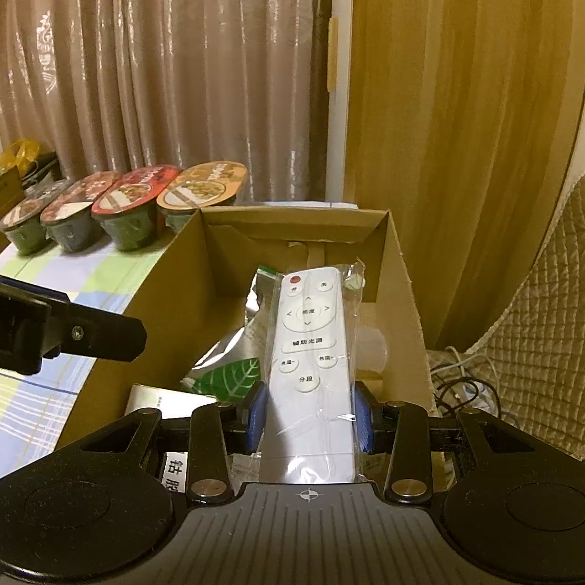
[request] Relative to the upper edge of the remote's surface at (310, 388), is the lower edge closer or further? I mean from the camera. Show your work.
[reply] Normal (right, down, forward): (-0.20, -0.70, -0.68)
Result: closer
